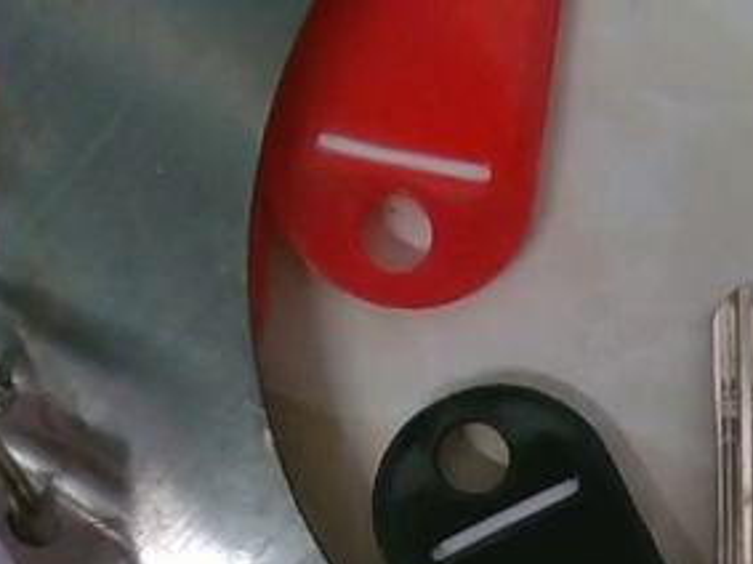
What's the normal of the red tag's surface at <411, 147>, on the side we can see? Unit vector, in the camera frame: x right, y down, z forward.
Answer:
(-0.31, -0.05, -0.95)
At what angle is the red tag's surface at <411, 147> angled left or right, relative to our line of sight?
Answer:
16 deg left
